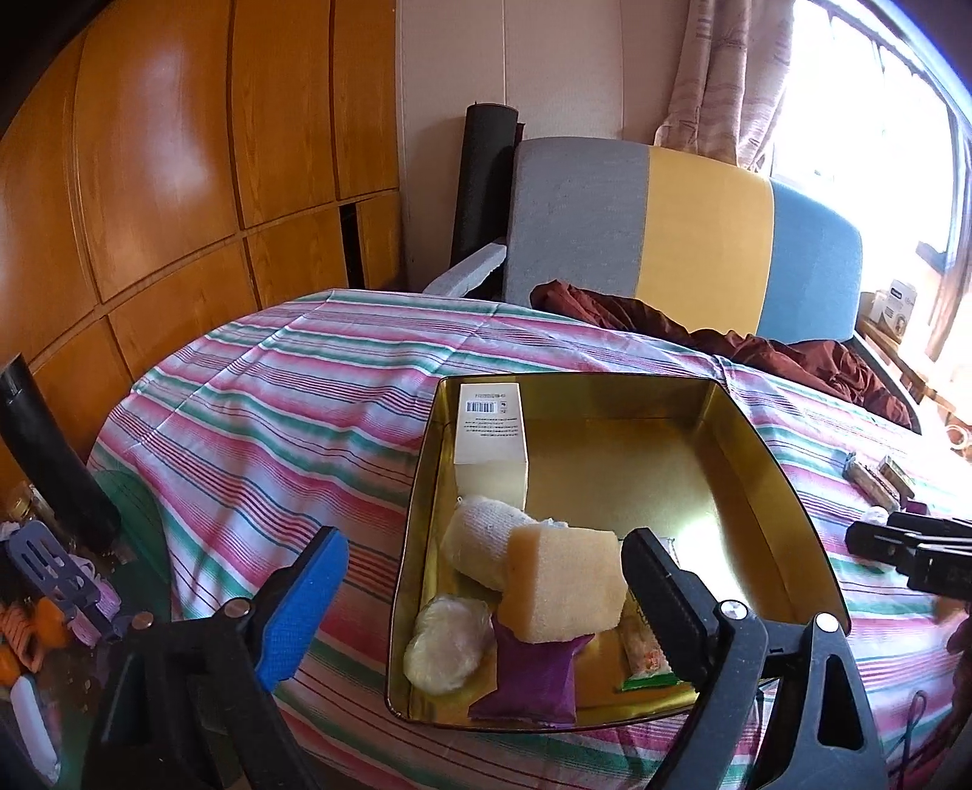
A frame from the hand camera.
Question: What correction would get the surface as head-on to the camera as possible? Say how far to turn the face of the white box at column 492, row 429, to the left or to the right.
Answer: Turn it right by 1°.

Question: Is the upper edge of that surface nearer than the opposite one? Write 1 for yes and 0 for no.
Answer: 0

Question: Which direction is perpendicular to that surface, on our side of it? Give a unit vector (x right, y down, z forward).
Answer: (-0.02, -0.82, -0.57)

